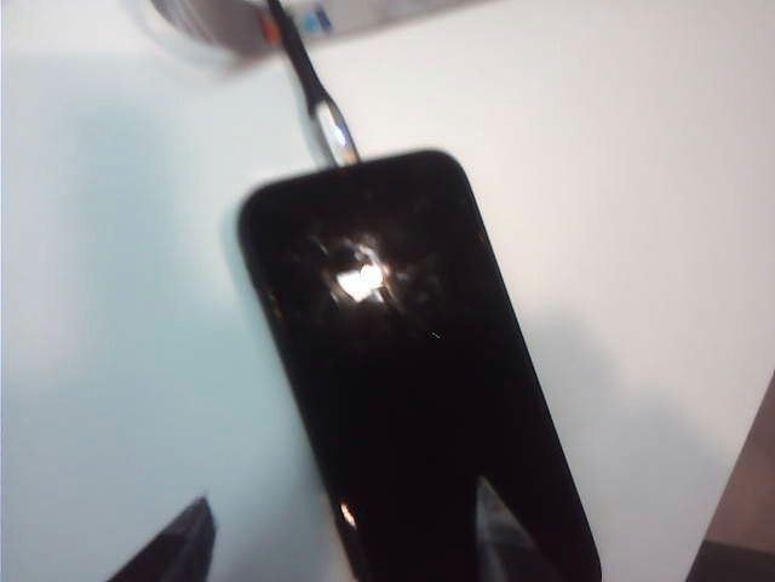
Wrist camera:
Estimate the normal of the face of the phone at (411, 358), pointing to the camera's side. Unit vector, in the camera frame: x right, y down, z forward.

x=0.44, y=-0.08, z=-0.89

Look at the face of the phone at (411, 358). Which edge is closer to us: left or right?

the left edge

